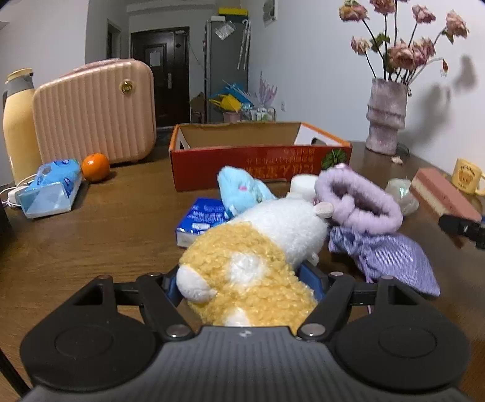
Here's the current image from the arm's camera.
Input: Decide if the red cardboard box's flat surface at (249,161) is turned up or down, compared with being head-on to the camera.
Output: Down.
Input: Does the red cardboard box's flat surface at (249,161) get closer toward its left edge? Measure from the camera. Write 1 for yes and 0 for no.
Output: 1
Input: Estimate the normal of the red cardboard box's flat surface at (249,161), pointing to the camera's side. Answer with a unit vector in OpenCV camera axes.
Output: [0.22, 0.51, -0.83]
